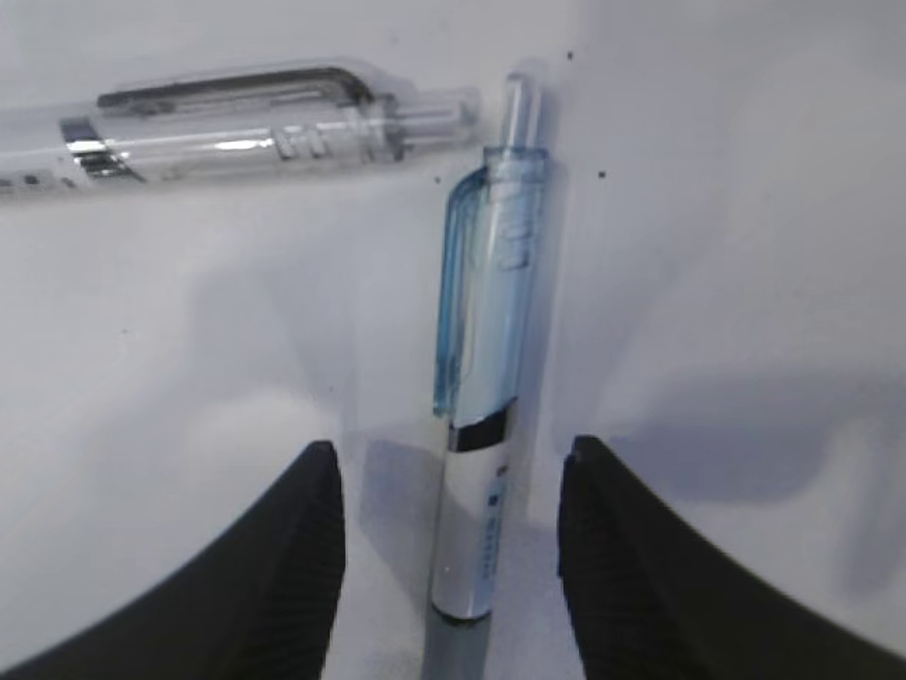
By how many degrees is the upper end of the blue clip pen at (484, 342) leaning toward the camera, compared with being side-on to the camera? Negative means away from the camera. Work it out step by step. Ends: upper (514, 74); lower (454, 618)
Axis, lower to upper (right, down, forward): [0.10, -0.97, -0.21]
Result: 14
